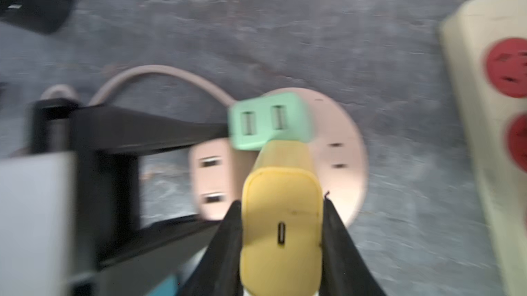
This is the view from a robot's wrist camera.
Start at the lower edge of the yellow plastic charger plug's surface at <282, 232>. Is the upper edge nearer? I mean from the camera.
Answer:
yes
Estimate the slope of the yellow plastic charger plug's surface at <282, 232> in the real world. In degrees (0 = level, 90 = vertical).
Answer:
8°
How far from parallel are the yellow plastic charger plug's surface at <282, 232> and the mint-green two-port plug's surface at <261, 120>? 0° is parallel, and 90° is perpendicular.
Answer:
8°
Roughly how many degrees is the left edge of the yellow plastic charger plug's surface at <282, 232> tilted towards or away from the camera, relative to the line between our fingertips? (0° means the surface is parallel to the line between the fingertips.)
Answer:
away from the camera by 4°
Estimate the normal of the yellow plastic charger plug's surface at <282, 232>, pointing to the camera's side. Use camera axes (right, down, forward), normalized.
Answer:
[-0.13, 0.12, -0.99]
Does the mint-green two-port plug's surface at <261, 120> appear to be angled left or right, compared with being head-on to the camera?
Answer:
left
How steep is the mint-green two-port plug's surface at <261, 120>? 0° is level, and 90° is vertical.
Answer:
4°
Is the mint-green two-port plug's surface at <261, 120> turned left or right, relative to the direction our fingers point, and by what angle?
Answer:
left by 11°
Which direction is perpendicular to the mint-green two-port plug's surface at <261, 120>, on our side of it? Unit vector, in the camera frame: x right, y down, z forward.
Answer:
[-0.21, 0.01, -0.98]
